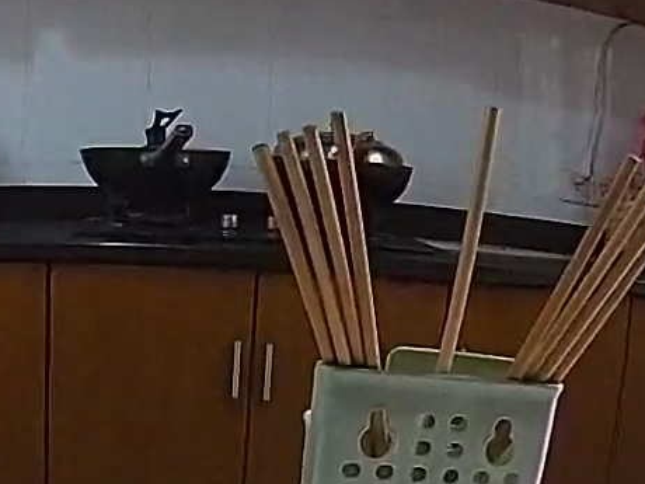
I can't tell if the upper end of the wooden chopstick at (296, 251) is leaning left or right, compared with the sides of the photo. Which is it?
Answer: Left
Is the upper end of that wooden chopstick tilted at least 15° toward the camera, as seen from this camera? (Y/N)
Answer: Y
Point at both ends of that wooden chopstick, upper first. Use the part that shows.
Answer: (261, 144) and (329, 360)
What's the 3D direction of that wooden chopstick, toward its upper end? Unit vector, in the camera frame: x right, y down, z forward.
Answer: [-0.24, -0.85, -0.47]
